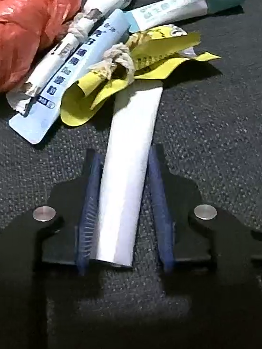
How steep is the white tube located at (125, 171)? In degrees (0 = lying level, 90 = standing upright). 3°
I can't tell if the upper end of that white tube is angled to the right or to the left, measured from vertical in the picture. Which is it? right
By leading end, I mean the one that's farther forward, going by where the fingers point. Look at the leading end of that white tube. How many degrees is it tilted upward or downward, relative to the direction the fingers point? 34° up
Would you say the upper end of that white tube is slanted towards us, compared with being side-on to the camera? no
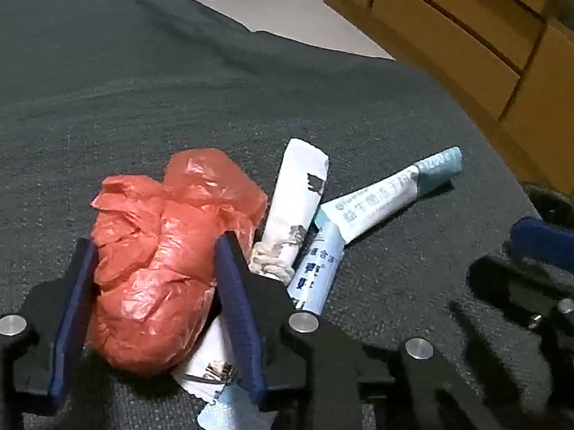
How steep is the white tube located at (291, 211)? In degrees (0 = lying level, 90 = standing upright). 0°
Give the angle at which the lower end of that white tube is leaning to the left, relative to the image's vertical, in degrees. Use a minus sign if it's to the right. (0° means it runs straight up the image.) 19
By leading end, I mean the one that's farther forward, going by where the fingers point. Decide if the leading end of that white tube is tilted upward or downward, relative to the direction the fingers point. up
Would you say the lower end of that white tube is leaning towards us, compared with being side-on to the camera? yes
